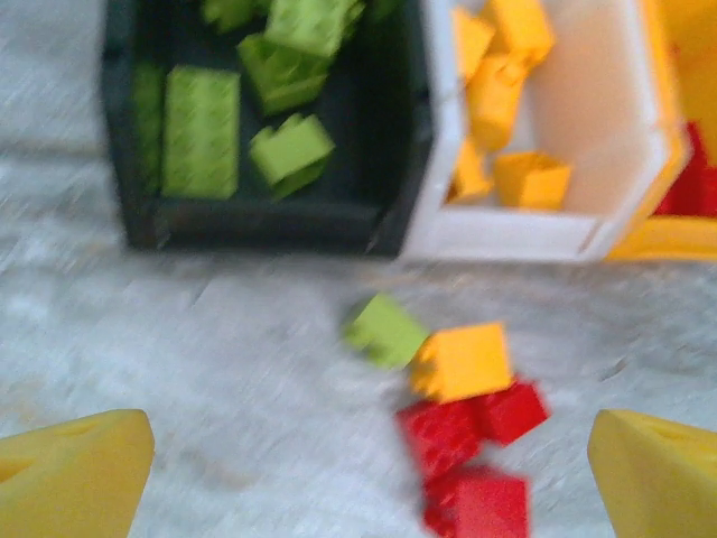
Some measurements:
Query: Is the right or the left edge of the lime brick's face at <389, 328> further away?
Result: Right
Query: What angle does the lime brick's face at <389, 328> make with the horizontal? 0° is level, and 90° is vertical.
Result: 2°
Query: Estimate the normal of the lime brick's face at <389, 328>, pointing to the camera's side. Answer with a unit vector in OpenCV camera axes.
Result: x=0.25, y=-0.17, z=-0.95
